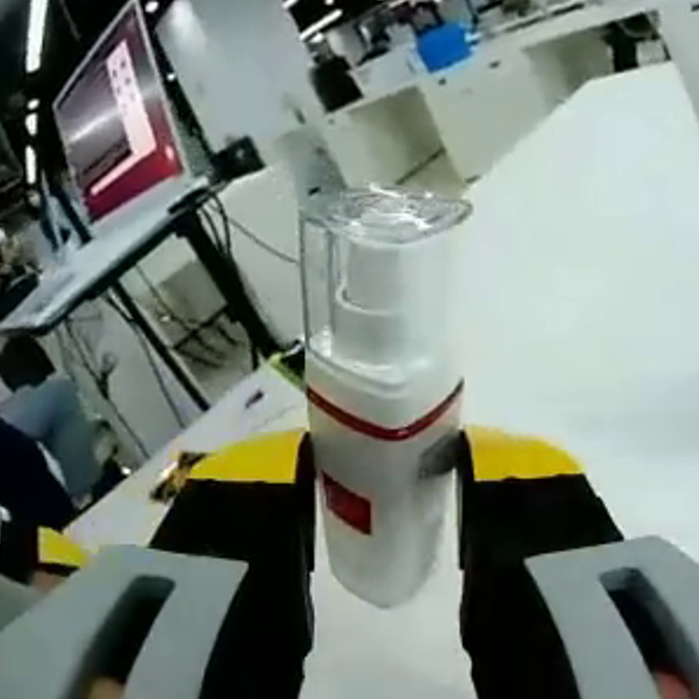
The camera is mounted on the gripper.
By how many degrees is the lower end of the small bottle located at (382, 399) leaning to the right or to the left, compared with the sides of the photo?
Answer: 0°
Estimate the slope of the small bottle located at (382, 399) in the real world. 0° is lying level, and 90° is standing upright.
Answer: 64°
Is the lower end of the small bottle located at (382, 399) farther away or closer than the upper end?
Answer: Farther away
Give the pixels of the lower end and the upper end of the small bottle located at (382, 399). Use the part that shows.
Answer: (382, 606) and (384, 188)
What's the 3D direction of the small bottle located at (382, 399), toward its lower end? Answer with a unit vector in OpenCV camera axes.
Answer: [0.02, 0.88, 0.48]
